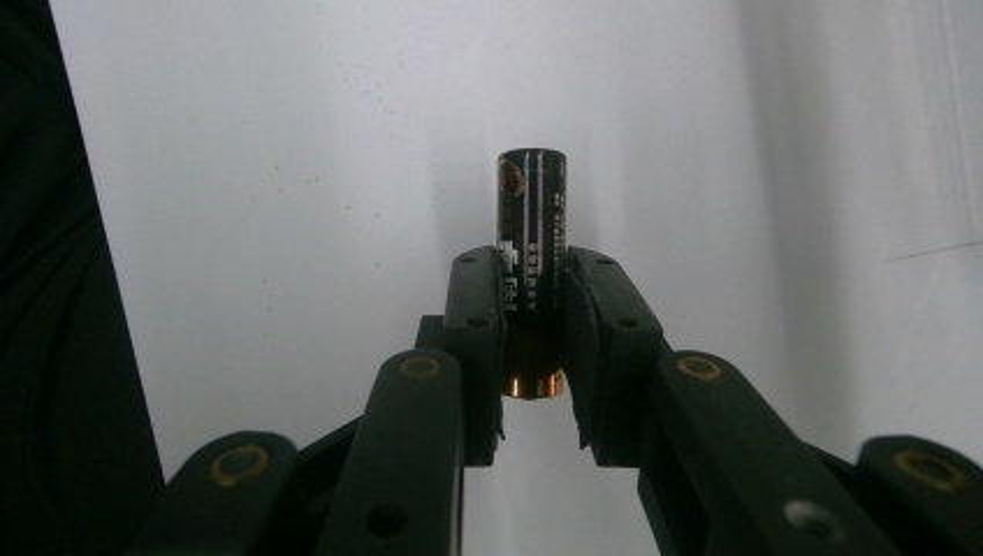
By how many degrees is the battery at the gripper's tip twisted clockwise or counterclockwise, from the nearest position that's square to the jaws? 3 degrees counterclockwise
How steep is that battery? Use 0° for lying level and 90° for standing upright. 1 degree
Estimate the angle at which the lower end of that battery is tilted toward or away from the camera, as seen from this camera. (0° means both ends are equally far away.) 5 degrees away
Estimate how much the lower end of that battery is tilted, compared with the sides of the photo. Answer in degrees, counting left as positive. -2
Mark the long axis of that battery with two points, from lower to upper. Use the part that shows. (538, 397) and (528, 148)
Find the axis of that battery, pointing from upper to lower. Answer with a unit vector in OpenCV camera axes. [0.05, 1.00, 0.09]
